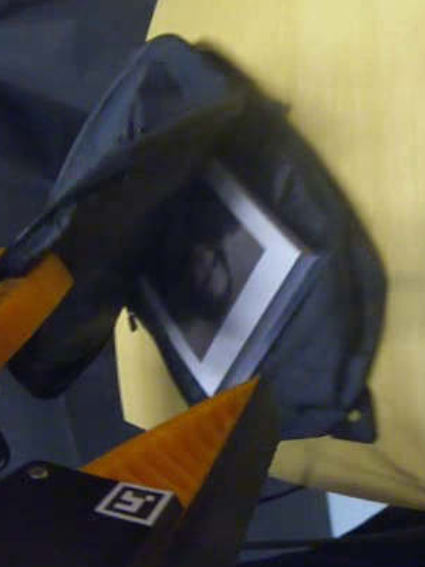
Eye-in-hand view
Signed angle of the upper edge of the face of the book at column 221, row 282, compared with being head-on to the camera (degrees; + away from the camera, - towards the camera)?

-6

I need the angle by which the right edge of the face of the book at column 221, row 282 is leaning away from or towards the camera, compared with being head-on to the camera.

towards by 49 deg

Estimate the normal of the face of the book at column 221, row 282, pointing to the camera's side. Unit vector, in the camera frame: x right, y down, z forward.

x=-0.76, y=0.07, z=-0.65

